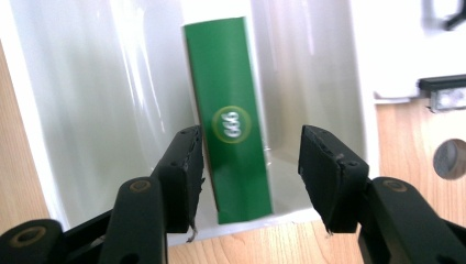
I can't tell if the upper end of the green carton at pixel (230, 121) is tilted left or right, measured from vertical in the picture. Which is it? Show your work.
Ends: upper (212, 20); lower (248, 220)
Result: Left.
